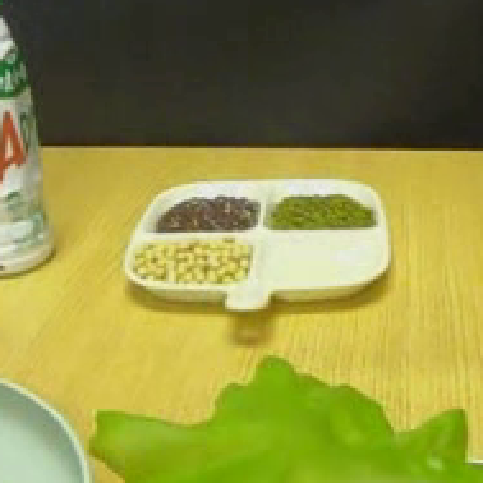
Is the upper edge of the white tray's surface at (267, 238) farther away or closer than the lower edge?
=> Farther away
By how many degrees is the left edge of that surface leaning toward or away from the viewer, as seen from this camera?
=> 5 degrees away from the viewer
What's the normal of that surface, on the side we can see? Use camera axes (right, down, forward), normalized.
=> [-0.05, -0.90, -0.43]
